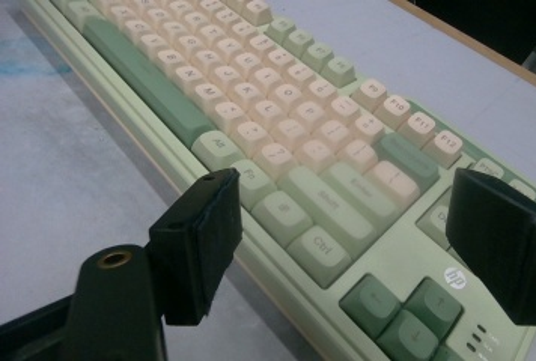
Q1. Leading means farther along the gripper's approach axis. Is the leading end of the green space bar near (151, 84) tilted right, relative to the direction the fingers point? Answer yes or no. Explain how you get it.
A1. Ends: upper (87, 20); lower (203, 137)
Axis, lower to upper (right, down, forward): (-0.64, -0.63, 0.43)
Fingers: (0.14, -0.29, 0.95)
Result: no

